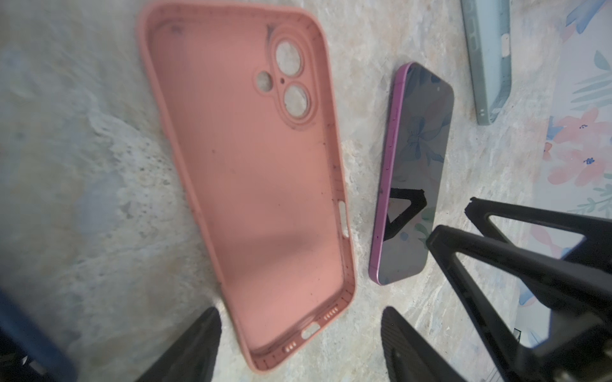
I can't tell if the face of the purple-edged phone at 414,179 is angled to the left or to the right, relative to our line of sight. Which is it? To the right.
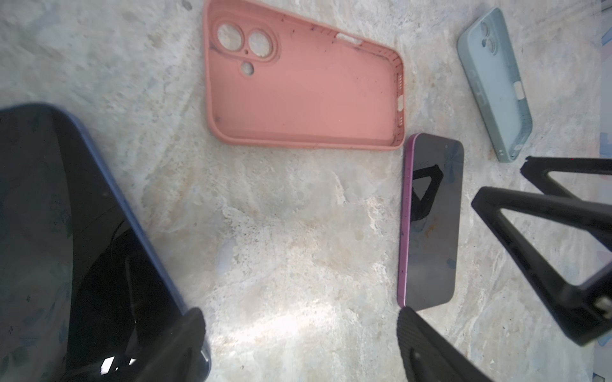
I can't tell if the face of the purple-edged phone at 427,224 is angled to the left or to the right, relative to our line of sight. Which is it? To the right.
